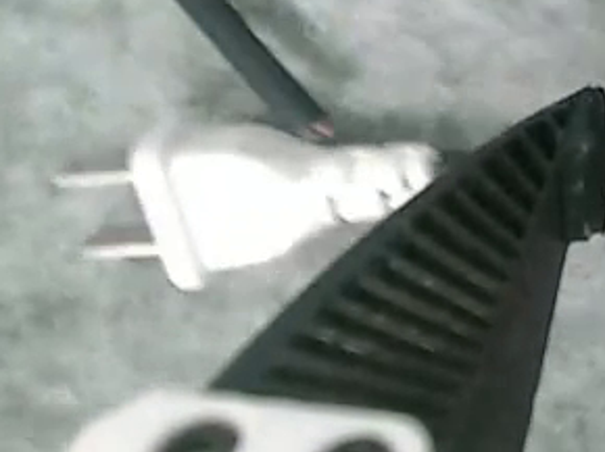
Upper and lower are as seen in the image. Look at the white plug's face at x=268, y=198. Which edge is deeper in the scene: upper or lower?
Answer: the lower edge
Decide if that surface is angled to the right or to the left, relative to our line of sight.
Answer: to the left
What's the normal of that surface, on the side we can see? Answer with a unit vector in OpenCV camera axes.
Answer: x=-0.33, y=0.55, z=-0.77
